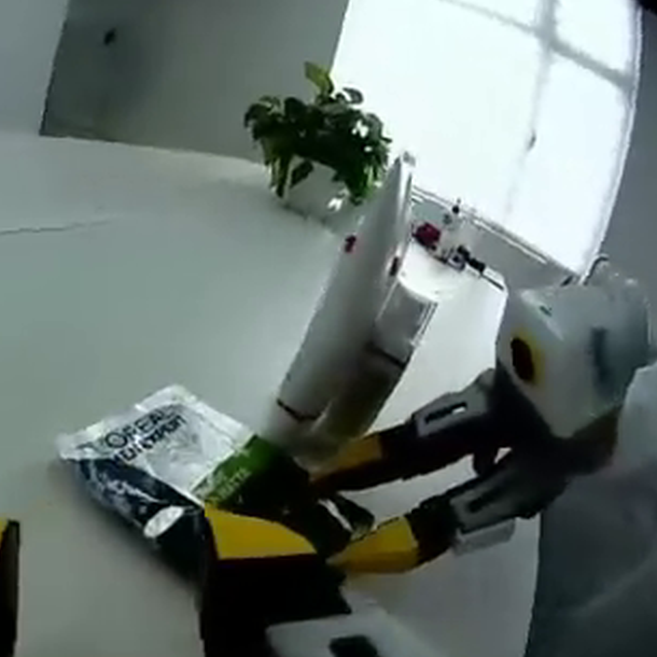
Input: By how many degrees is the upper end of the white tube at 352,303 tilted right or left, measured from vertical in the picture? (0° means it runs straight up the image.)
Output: 25° right.
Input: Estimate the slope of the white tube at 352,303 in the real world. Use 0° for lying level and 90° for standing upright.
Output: 88°.
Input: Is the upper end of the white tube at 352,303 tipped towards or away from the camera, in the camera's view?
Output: Towards the camera.
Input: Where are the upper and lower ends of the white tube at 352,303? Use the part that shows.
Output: 411,156 and 276,443
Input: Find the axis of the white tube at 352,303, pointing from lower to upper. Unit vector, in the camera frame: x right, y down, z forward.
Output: [0.42, -0.82, -0.38]
